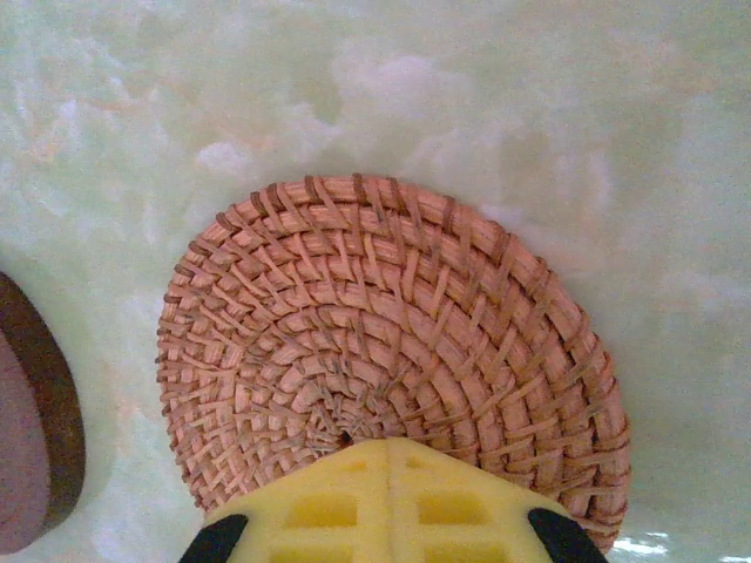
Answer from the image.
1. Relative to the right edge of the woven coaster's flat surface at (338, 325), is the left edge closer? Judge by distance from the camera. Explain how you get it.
Normal (right, down, forward): x=-0.37, y=0.19, z=-0.91
Result: no
